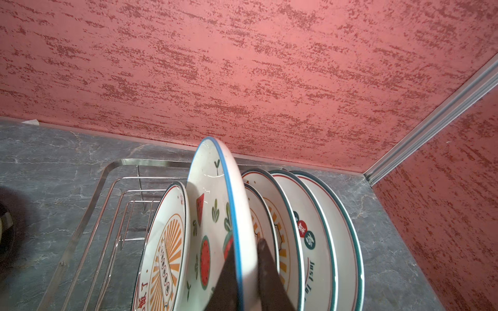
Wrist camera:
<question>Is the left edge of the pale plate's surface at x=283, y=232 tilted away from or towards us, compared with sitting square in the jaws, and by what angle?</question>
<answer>Away by 65 degrees.</answer>
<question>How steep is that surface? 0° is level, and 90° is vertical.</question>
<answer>81 degrees.</answer>
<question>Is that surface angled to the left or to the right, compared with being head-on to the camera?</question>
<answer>Left.</answer>
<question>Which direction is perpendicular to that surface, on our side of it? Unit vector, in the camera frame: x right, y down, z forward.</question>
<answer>(-0.89, -0.17, -0.42)</answer>
